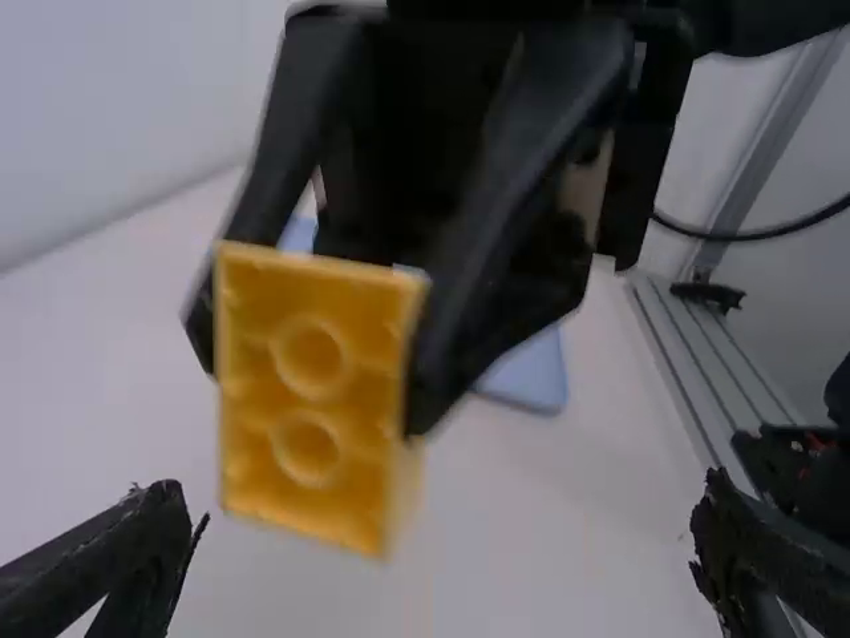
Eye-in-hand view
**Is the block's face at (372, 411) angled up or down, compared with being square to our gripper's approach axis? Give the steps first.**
Normal (right, down, forward): x=-0.31, y=0.13, z=-0.94
Fingers: x=0.02, y=-0.43, z=0.90
Result: up

